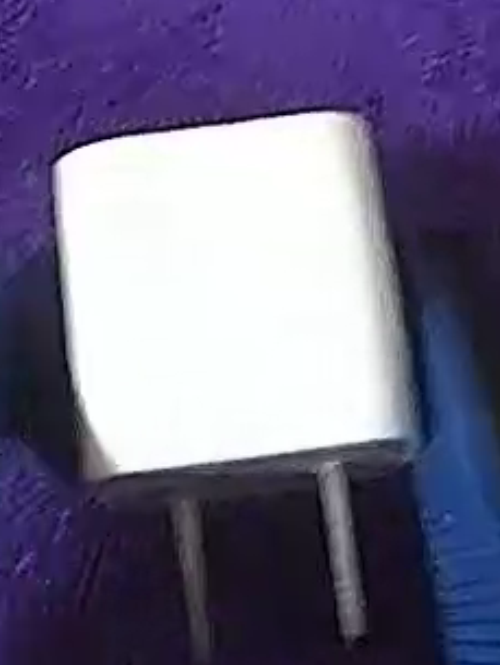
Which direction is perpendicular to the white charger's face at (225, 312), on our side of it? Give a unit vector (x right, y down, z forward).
x=-0.06, y=-0.21, z=-0.97
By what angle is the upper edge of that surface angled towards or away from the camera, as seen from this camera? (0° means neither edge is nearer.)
13 degrees away
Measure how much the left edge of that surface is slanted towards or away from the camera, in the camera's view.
5 degrees away
